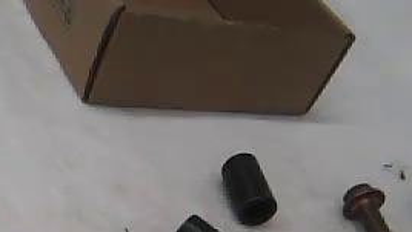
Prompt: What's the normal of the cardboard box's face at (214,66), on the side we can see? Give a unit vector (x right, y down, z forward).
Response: x=0.46, y=0.61, z=-0.64

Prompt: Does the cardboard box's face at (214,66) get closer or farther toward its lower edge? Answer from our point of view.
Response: farther

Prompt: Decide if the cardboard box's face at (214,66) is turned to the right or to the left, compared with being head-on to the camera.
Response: to the right

